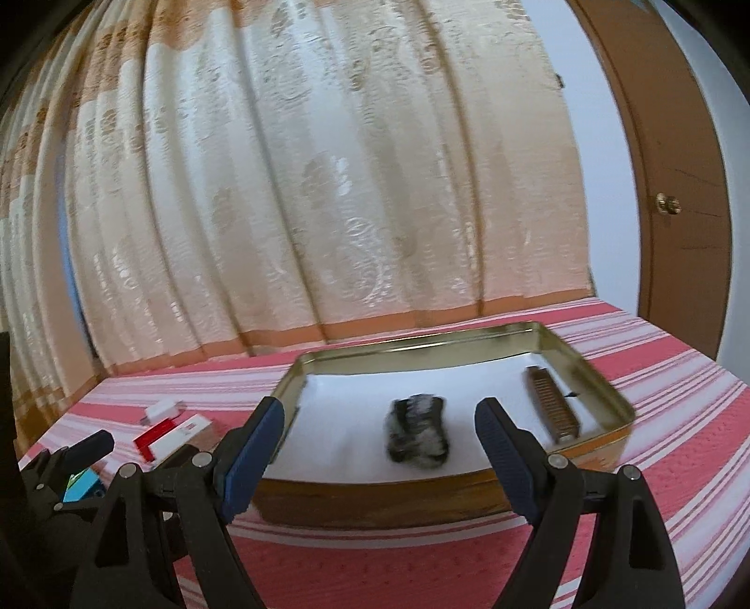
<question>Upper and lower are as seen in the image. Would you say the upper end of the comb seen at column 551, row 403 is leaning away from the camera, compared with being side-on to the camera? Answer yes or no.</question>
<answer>Yes</answer>
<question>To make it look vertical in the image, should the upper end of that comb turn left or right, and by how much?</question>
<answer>Turn it right by 26°</answer>
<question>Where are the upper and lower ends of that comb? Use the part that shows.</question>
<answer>column 531, row 365 and column 569, row 443</answer>
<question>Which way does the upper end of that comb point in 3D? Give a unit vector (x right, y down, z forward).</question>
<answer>x=0.16, y=-0.35, z=0.92</answer>
